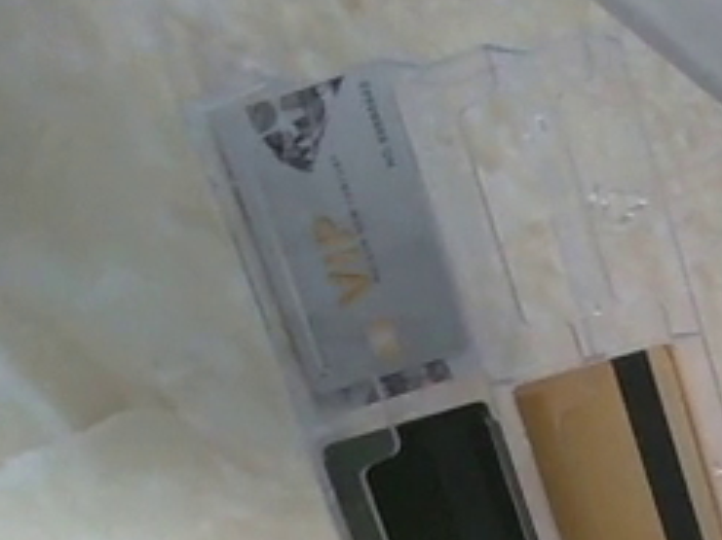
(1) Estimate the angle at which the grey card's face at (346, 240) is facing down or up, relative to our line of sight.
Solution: Up by 8°
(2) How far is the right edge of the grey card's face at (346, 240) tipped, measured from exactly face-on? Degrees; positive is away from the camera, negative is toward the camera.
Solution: -18
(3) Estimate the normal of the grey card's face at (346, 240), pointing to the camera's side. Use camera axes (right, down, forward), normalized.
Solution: x=-0.30, y=-0.11, z=-0.95
